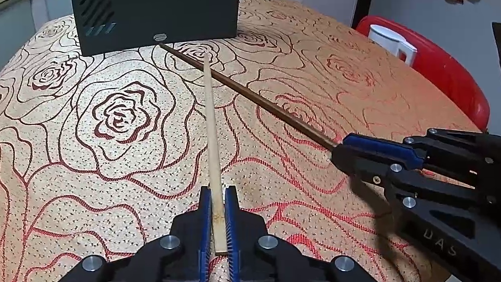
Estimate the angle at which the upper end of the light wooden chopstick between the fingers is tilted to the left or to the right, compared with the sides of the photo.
4 degrees left
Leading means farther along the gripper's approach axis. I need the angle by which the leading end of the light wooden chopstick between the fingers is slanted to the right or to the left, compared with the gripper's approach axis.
3 degrees left
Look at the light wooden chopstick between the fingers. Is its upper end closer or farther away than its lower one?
farther away
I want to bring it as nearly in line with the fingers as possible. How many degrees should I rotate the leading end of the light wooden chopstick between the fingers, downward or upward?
turn it 27 degrees down
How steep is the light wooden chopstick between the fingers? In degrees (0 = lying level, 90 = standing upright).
0 degrees
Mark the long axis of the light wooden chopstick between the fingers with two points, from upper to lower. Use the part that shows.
(205, 54) and (221, 255)
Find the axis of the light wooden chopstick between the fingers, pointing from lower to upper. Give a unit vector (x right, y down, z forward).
[-0.16, -0.70, 0.70]
